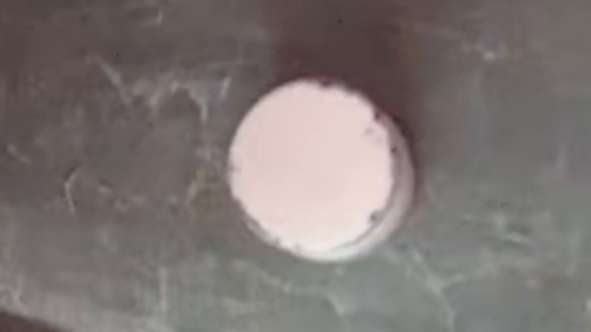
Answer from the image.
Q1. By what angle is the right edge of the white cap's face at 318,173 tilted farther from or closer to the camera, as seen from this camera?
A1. Closer to the camera by 6 degrees.

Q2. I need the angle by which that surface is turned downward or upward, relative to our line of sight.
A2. Upward by 2 degrees.

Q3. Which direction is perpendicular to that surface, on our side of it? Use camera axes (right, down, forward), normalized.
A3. [-0.12, -0.04, -0.99]

